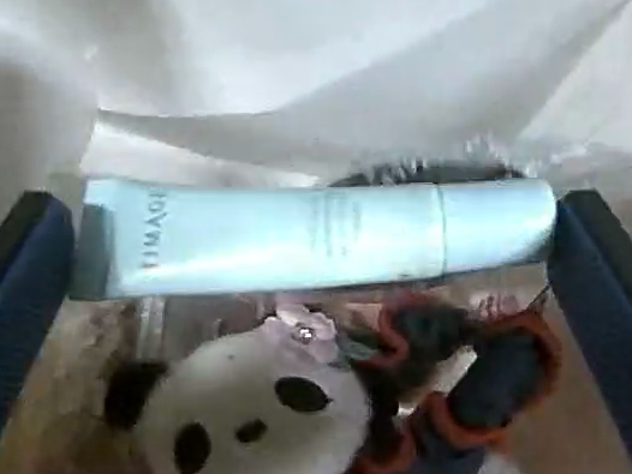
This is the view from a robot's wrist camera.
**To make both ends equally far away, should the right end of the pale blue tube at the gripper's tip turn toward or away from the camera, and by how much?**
turn it away from the camera by 1 degree

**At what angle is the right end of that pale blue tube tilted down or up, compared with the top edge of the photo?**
up by 2 degrees

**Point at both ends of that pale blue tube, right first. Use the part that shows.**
x=557, y=223 and x=72, y=241

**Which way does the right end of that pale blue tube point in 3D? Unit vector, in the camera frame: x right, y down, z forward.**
(1.00, -0.04, -0.02)

